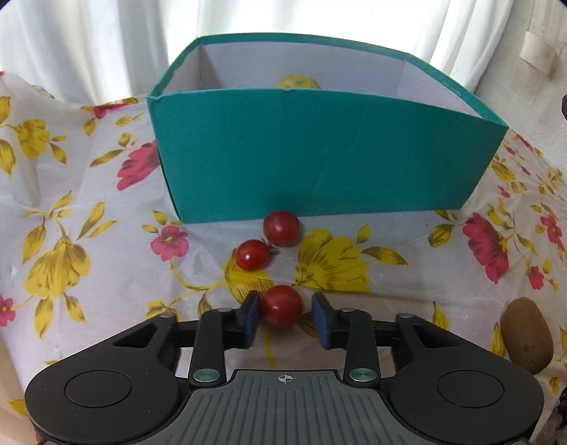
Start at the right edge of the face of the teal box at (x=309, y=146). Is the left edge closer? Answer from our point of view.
Yes.

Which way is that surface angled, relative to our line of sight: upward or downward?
Downward.

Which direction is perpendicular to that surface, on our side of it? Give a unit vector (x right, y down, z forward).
(0.14, 0.77, -0.62)

